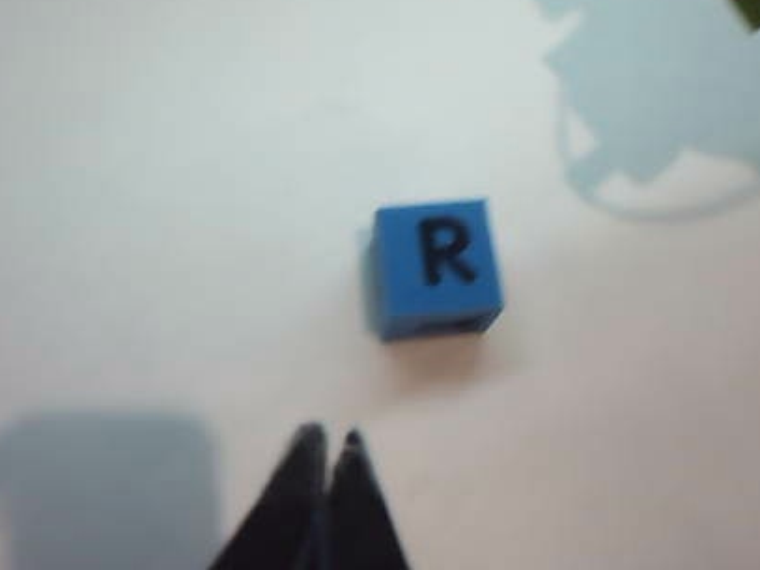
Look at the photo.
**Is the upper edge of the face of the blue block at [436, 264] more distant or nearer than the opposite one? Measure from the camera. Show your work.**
Normal (right, down, forward): [0.04, -0.31, -0.95]
Result: More distant

